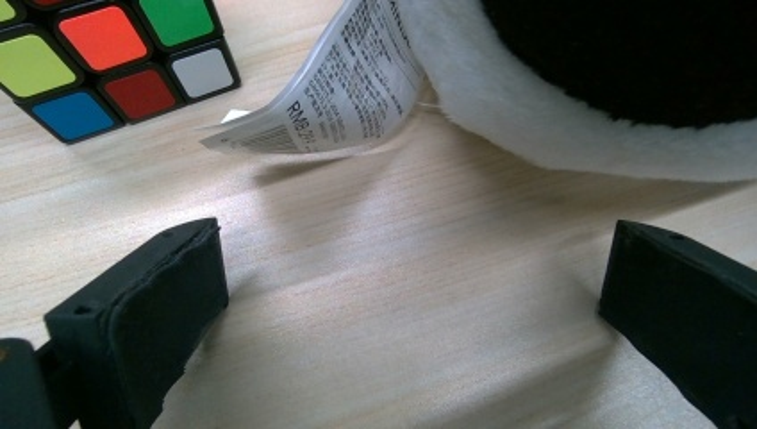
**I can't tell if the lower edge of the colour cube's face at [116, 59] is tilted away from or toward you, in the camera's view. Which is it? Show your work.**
Normal (right, down, forward): [0.44, 0.81, -0.38]
Result: away

